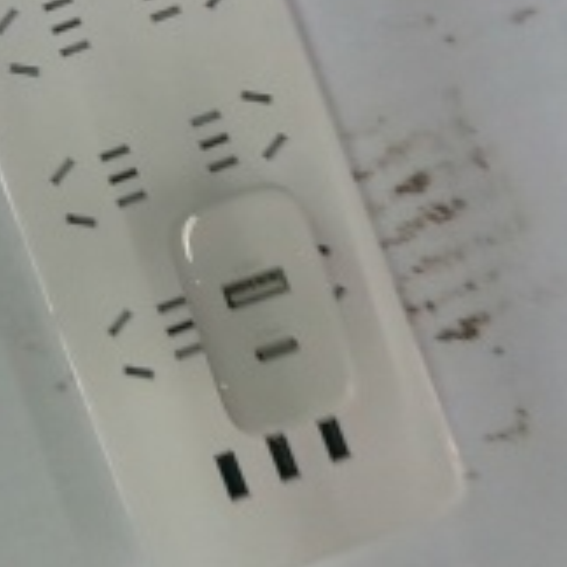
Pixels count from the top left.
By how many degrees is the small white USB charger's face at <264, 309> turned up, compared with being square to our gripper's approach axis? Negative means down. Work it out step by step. Normal (right, down, forward): x=0.08, y=0.02, z=-1.00
Fingers: x=-0.08, y=-0.33, z=0.94
Result: 18
